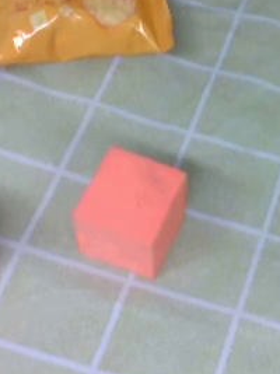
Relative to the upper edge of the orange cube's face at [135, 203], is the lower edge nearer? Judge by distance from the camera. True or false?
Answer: true
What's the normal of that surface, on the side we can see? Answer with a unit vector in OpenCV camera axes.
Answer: x=-0.03, y=-0.46, z=-0.89
